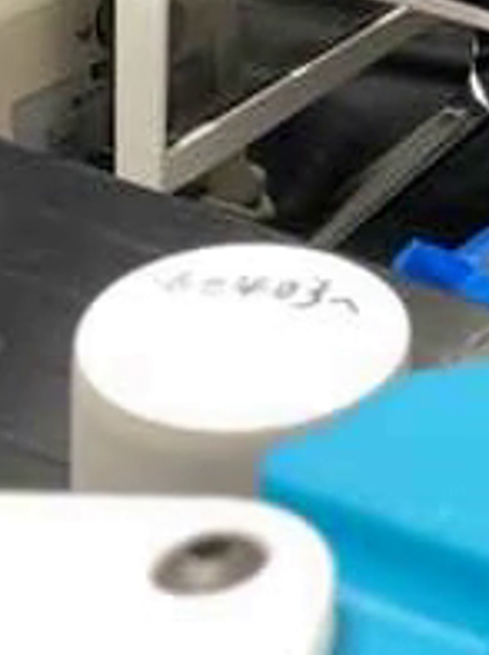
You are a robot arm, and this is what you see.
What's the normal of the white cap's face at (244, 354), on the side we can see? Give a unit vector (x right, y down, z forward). (0.03, -0.80, -0.60)
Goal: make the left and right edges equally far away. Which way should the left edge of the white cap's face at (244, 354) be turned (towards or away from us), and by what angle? Turn it 3 deg away from us
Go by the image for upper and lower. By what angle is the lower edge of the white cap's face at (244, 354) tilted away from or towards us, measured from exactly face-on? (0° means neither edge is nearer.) 52 deg towards
